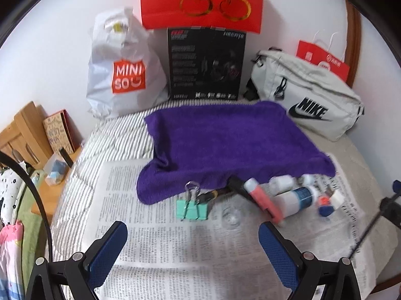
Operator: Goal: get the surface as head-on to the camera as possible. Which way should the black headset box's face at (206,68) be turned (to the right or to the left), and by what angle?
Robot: Turn it 7 degrees to the left.
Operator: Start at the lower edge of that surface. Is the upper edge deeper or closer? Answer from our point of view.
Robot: Closer.
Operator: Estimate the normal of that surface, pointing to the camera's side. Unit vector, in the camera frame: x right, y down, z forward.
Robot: [0.09, 0.68, -0.73]
